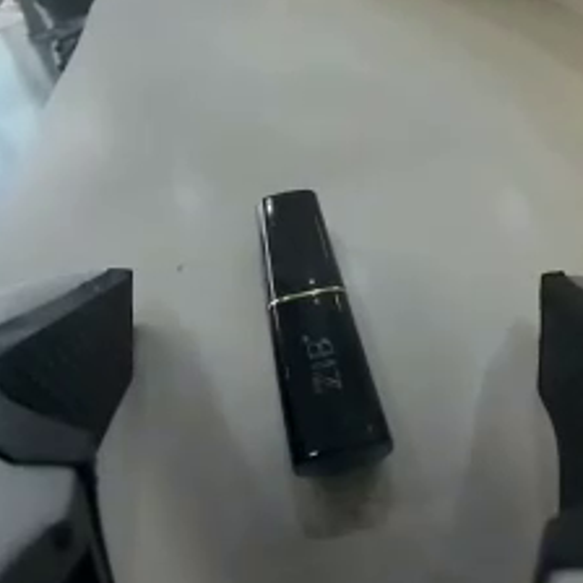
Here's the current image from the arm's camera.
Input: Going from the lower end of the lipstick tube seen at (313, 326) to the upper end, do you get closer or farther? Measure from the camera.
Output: farther
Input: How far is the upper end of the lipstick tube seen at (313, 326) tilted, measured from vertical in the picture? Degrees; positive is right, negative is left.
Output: -12
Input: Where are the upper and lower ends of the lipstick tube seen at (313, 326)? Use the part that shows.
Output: (287, 191) and (347, 474)
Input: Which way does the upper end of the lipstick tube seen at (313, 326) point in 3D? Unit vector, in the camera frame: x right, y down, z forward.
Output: x=-0.15, y=-0.85, z=0.51
